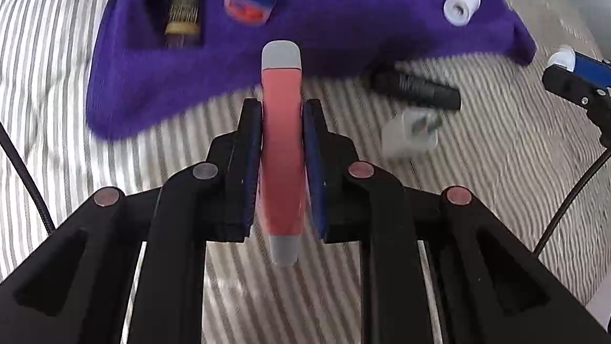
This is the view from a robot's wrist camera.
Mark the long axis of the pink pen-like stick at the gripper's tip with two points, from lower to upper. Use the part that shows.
<282, 265> and <282, 41>

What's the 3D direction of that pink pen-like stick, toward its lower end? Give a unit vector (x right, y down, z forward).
(0.01, 1.00, 0.07)

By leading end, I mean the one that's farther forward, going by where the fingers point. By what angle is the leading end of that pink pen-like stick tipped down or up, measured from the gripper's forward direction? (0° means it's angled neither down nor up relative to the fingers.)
up by 52°

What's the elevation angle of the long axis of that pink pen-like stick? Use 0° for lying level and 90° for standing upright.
13°

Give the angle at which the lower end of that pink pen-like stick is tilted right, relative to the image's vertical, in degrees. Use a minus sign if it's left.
0

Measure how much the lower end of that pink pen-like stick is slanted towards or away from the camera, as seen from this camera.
away from the camera by 1°

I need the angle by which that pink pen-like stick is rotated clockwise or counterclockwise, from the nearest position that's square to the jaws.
0°

